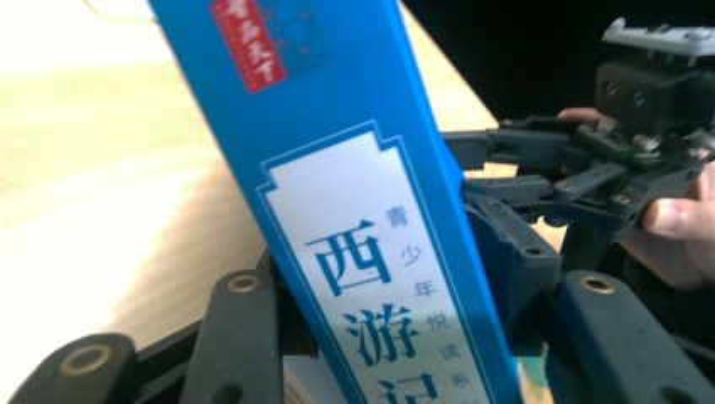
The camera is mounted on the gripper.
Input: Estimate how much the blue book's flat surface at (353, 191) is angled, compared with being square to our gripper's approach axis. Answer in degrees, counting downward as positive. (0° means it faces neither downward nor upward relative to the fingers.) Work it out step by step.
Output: Normal (right, down, forward): x=-0.08, y=0.34, z=-0.94
Fingers: x=0.00, y=-0.30, z=0.95
Result: 2
